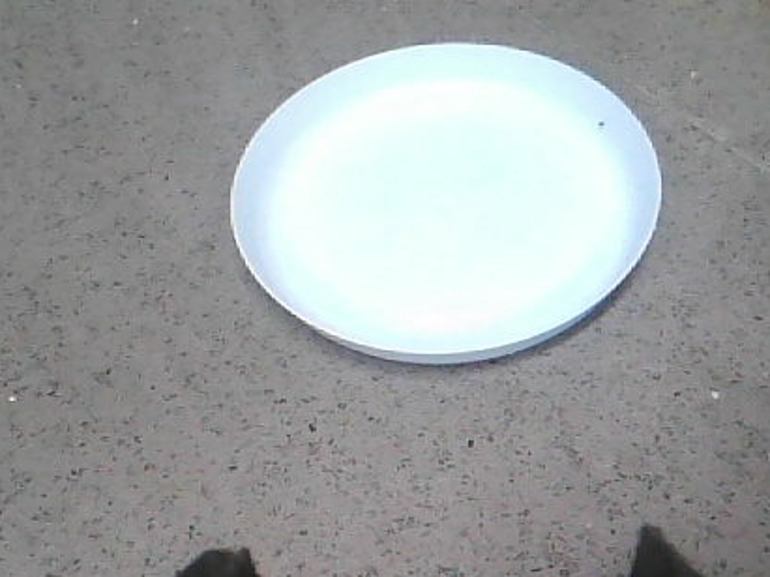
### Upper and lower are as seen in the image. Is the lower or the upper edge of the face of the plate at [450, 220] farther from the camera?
the upper edge

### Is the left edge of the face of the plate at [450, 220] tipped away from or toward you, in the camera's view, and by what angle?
3 deg away from me

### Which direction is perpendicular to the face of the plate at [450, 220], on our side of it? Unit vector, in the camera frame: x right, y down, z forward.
x=-0.10, y=-0.64, z=-0.76

